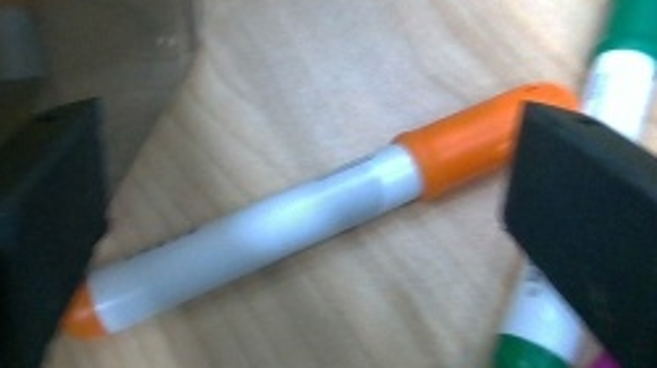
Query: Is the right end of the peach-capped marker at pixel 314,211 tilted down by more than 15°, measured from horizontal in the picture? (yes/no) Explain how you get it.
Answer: Ends: right 572,93; left 62,325
Result: no
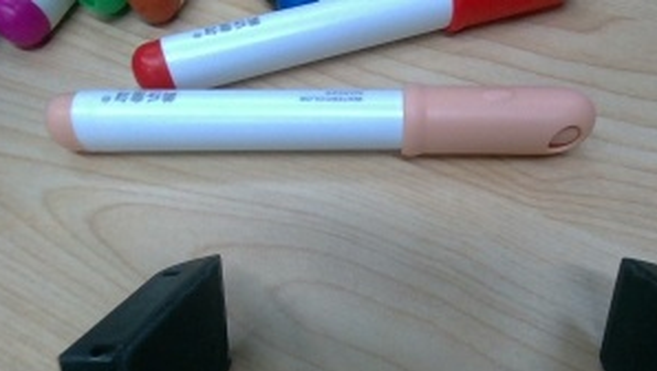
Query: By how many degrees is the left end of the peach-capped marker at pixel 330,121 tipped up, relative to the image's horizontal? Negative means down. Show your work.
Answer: Ends: left 47,122; right 592,121
Result: 0
